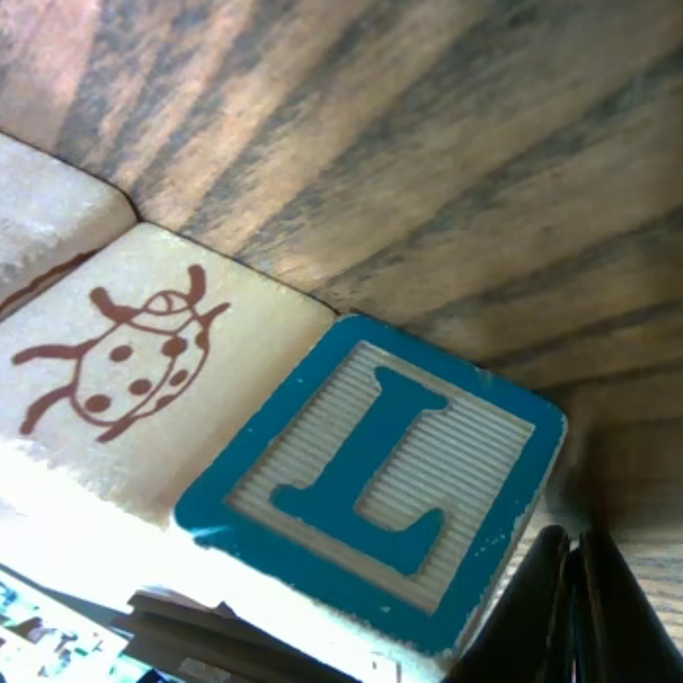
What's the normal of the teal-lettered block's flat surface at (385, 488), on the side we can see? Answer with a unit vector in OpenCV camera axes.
[-0.08, -0.49, -0.87]

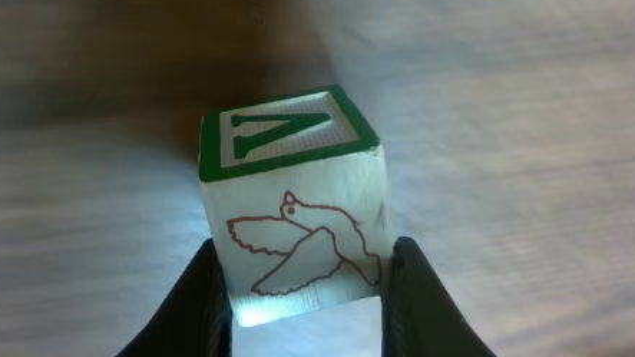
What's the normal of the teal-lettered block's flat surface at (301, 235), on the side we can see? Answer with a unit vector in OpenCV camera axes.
[0.14, 0.46, -0.88]

